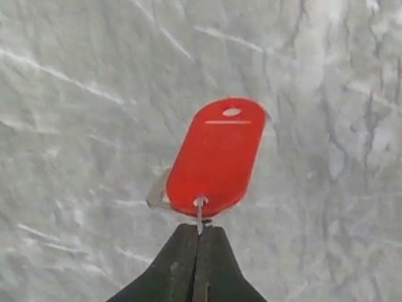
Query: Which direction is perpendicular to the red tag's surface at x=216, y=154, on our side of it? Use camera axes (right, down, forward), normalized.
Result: (0.05, -0.63, -0.77)
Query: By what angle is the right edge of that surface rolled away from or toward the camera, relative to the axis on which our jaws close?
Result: 5 degrees away
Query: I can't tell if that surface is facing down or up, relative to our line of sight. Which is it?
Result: up
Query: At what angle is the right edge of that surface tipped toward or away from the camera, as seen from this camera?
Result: 5 degrees away
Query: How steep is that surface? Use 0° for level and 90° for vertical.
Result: 73 degrees
